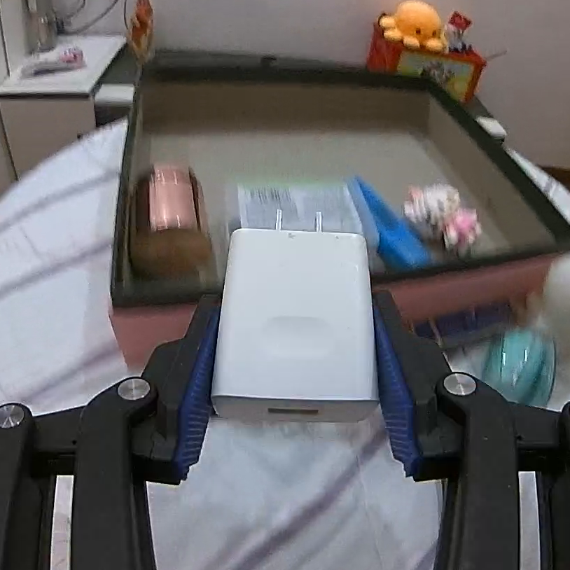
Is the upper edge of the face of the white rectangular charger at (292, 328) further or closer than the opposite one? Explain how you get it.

Normal (right, down, forward): (0.00, -0.49, -0.87)
Result: further

